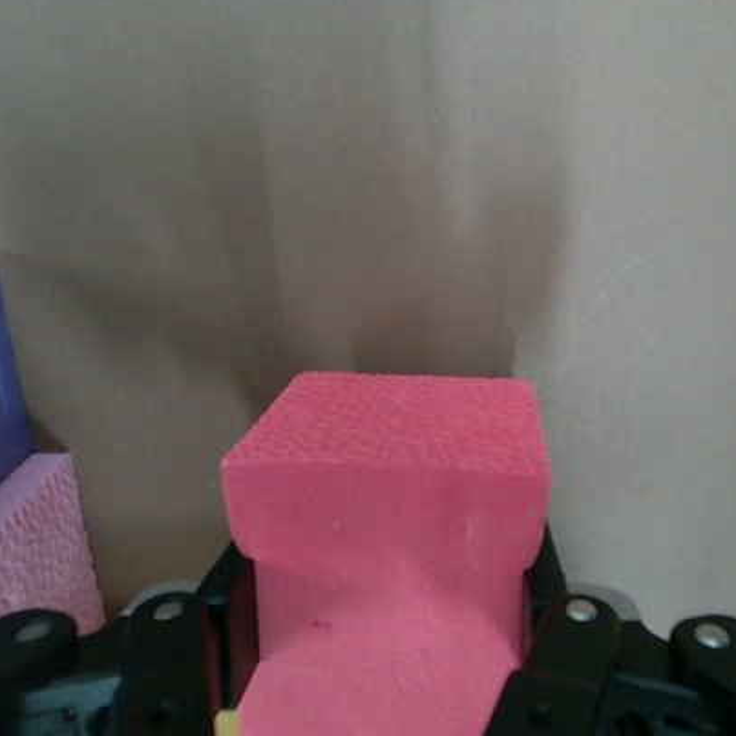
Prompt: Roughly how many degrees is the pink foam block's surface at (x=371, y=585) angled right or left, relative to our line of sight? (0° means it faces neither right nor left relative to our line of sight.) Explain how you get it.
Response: Normal (right, down, forward): x=-0.13, y=0.30, z=-0.95
Result: 8° left

